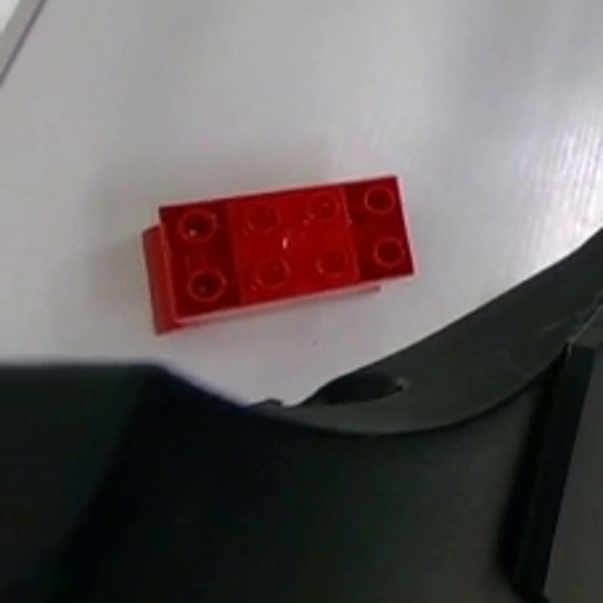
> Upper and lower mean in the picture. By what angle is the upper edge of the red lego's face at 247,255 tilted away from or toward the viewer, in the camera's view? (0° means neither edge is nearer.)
Away by 10°
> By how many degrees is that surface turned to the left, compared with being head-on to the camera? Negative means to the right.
-7
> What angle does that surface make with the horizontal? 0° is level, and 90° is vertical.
3°
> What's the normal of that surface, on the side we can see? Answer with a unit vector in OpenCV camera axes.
(0.16, -0.13, -0.98)
